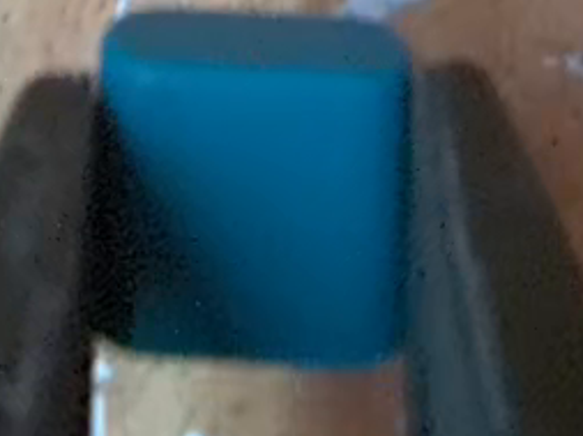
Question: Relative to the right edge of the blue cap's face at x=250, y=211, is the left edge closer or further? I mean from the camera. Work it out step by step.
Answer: Normal (right, down, forward): (0.21, 0.41, -0.89)
Result: closer

